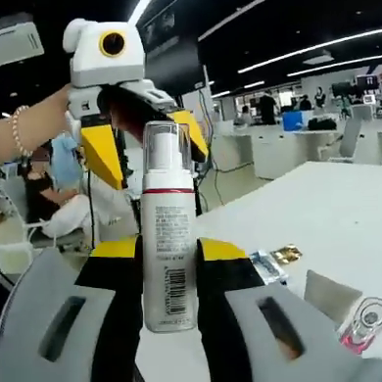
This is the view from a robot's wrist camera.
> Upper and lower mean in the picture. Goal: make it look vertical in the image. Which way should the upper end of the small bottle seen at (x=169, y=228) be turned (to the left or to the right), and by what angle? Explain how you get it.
Ends: upper (x=166, y=121); lower (x=172, y=332)
Result: Turn it 1° right.
